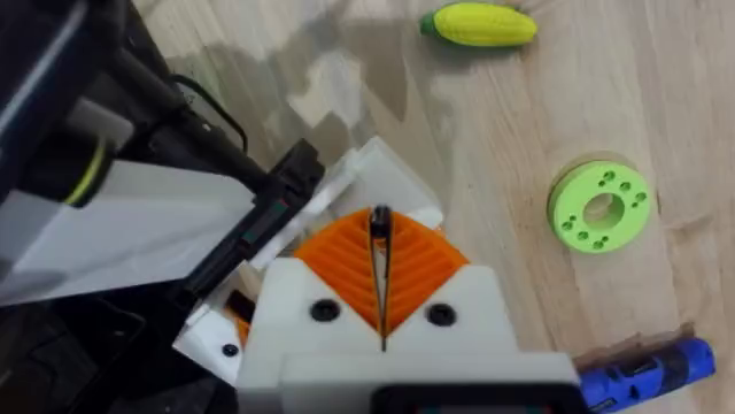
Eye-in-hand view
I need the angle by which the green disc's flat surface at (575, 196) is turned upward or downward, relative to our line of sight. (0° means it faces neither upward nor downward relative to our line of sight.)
21° down
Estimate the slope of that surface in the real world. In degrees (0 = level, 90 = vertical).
0°
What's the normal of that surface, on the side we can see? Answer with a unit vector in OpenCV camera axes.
(-0.03, 0.36, -0.93)
